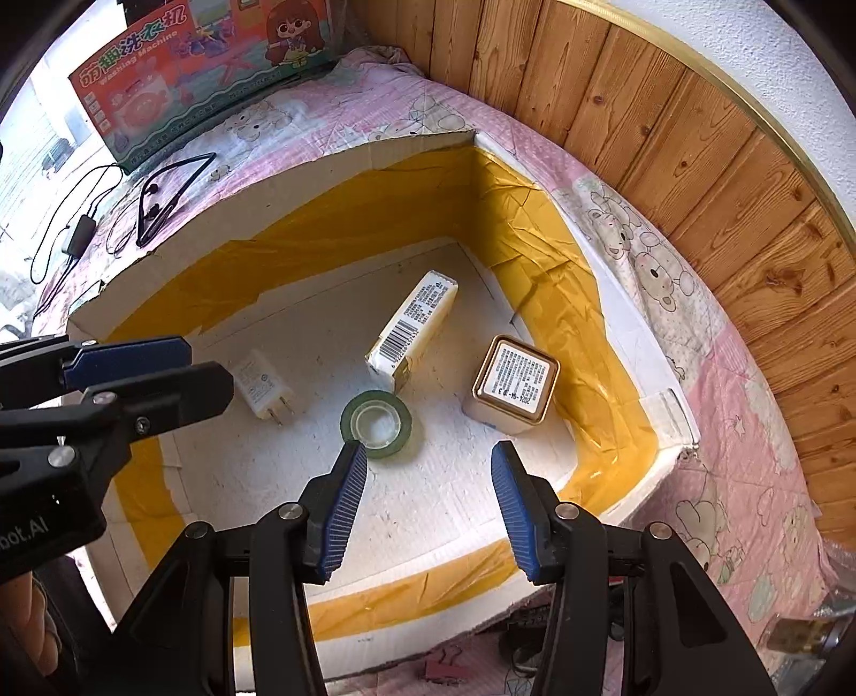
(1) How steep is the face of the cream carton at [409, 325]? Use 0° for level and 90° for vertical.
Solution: 3°
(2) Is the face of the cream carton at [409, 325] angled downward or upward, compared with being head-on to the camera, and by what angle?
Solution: up by 26°
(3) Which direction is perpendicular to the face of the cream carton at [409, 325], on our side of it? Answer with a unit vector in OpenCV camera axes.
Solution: [0.01, -0.38, -0.92]
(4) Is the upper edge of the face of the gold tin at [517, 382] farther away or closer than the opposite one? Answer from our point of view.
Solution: farther away
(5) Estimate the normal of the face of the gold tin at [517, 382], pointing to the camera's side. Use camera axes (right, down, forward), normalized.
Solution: [0.04, -0.36, -0.93]
